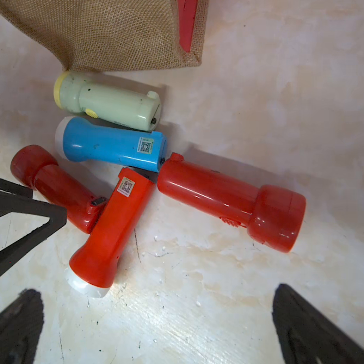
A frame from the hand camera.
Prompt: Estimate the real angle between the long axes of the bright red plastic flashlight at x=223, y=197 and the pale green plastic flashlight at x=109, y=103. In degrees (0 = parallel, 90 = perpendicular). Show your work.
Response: Ends: right x=300, y=228; left x=159, y=171
Axis, left to right (right, down, forward): [0.88, 0.33, -0.34]
Other ends: right x=159, y=119; left x=54, y=86
Other axis, left to right: [0.93, 0.33, -0.15]
Result: 11 deg

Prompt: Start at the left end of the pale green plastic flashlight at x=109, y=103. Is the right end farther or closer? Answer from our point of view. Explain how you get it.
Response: Ends: right x=159, y=119; left x=54, y=86
Axis, left to right (right, down, forward): [0.93, 0.33, -0.15]
Result: closer

